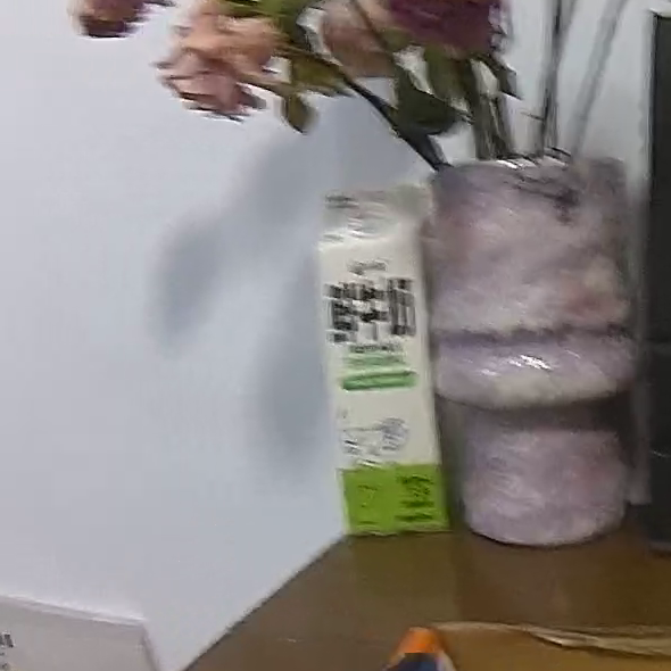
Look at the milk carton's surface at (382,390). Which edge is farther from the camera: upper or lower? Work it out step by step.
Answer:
Normal (right, down, forward): [-0.28, 0.11, -0.95]
Result: The lower edge
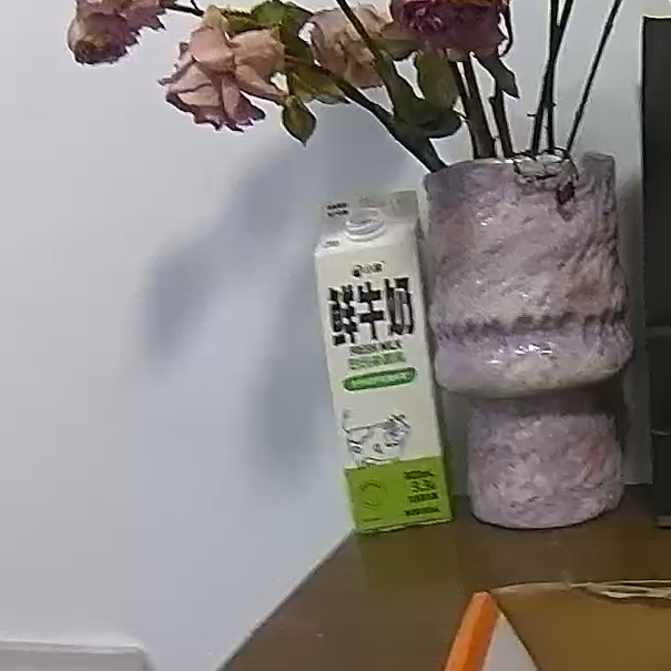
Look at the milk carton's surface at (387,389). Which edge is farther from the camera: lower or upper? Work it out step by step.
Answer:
Normal (right, down, forward): [-0.22, 0.09, -0.97]
Result: The lower edge
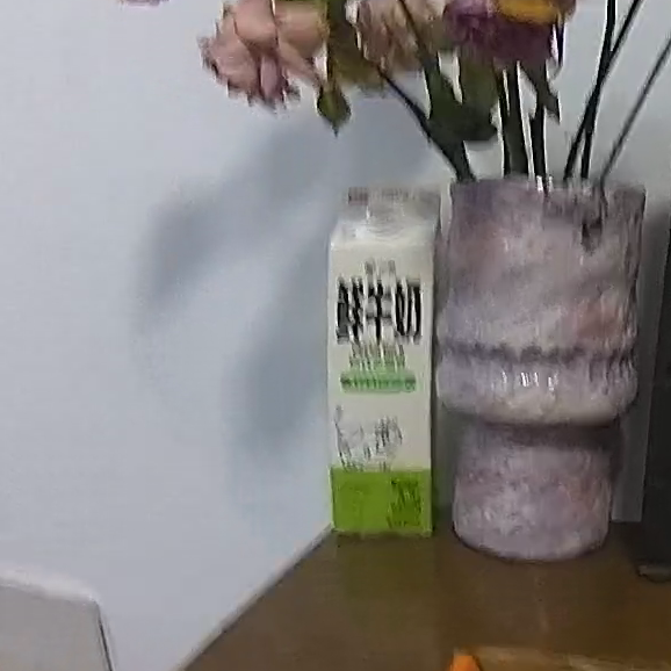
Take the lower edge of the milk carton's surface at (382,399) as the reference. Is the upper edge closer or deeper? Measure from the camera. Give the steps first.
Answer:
Normal (right, down, forward): [-0.22, 0.13, -0.97]
Result: Closer
